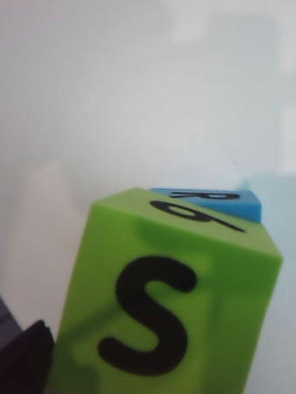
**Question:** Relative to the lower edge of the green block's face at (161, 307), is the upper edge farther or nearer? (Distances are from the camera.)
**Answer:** Nearer

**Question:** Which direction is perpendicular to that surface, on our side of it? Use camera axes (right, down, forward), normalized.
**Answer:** x=-0.16, y=0.09, z=-0.98

